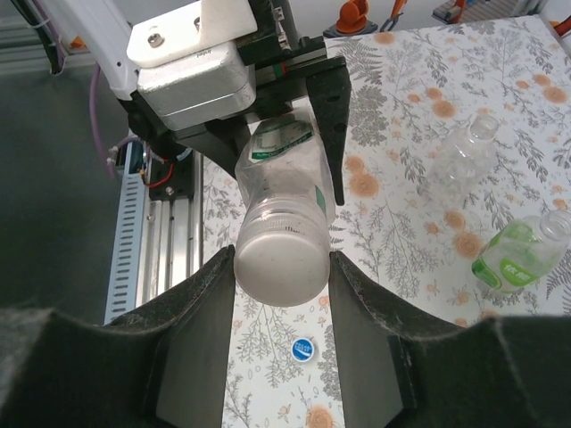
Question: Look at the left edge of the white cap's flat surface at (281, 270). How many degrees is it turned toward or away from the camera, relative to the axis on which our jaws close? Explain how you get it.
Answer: Normal (right, down, forward): [0.00, 0.45, -0.89]
Line between the fingertips: [1.00, 0.00, -0.01]
Result: 1 degree toward

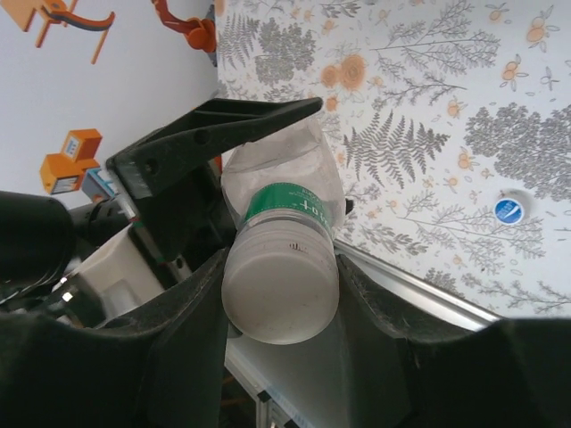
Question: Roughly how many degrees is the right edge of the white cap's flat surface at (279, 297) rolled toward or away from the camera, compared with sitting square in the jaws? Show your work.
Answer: Normal (right, down, forward): [-0.04, 0.32, -0.95]
Line between the fingertips: [1.00, 0.00, -0.01]
Result: 2 degrees toward

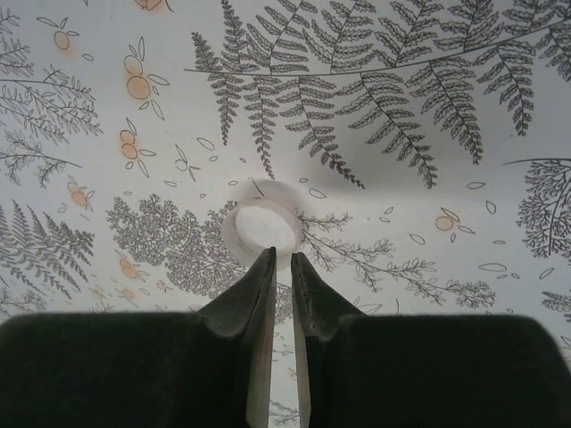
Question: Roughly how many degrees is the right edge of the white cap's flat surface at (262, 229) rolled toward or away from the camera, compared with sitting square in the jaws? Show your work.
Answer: Normal (right, down, forward): [-0.30, 0.50, -0.81]
Line between the fingertips: [1.00, 0.00, -0.01]
Result: 17 degrees toward

